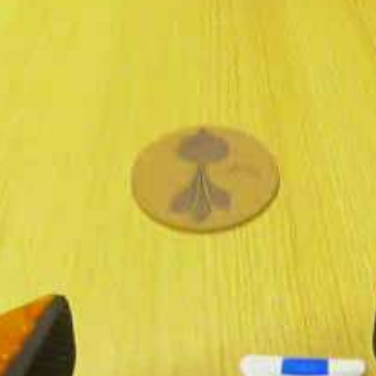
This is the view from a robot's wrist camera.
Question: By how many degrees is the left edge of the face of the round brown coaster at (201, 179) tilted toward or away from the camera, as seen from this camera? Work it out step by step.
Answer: Normal (right, down, forward): x=-0.05, y=-0.62, z=-0.79
Result: 2 degrees away.

